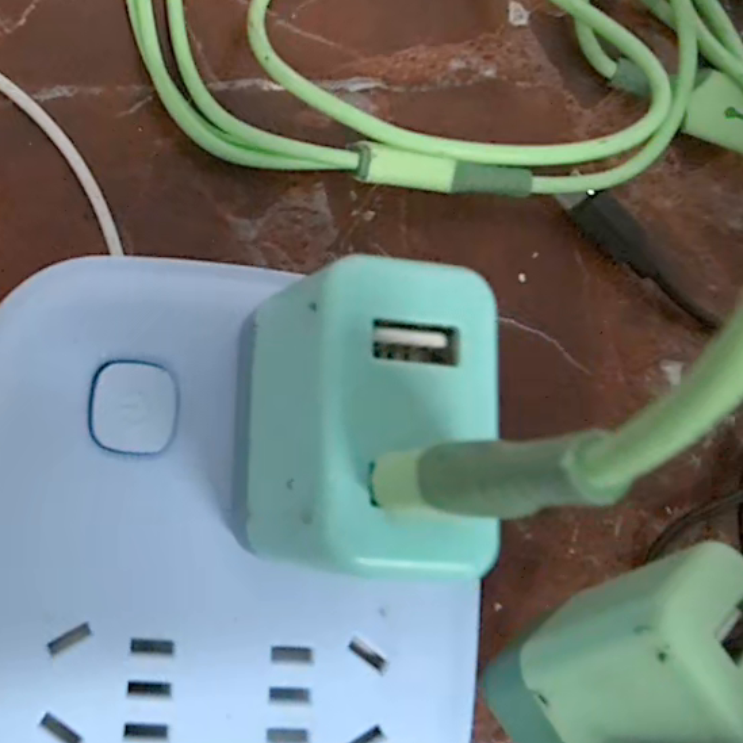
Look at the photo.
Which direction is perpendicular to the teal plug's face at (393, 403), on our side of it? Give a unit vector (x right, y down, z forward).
(0.38, -0.14, -0.91)
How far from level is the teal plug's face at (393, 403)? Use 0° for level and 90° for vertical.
3°
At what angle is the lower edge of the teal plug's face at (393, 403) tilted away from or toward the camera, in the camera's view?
toward the camera by 7°
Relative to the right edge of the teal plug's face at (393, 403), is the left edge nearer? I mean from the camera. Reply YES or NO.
YES
